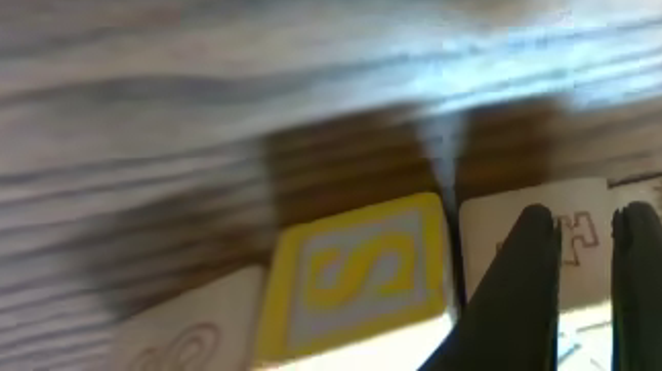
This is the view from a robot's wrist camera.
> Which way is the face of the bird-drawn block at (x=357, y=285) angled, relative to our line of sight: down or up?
Up
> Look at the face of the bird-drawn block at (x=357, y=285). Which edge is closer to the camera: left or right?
The right edge
